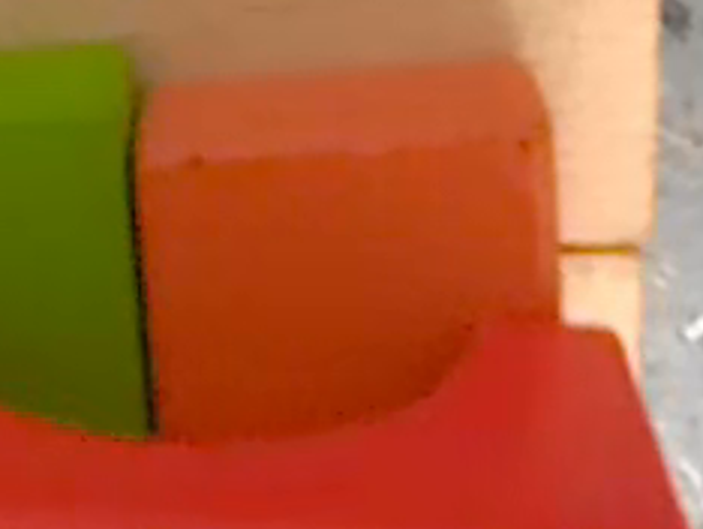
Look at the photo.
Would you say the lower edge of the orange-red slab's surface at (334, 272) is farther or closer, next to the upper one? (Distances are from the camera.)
farther

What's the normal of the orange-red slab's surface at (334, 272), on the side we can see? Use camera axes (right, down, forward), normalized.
x=0.01, y=0.33, z=-0.94

